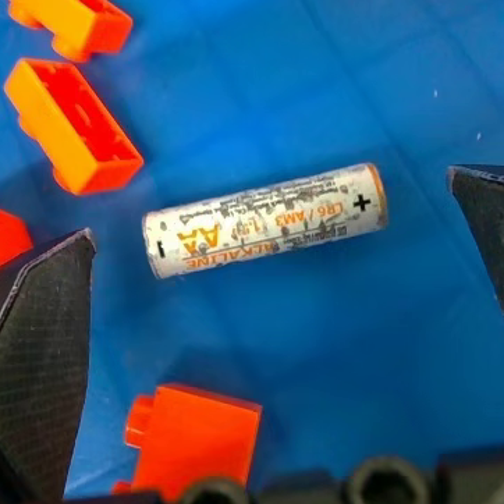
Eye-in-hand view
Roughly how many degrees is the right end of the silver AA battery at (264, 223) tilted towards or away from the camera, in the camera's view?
3° away from the camera

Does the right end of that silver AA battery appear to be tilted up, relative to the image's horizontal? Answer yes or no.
yes

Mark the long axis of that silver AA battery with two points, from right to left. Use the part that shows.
(385, 194) and (147, 252)

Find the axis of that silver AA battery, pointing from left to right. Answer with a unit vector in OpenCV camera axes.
(0.97, -0.24, 0.02)

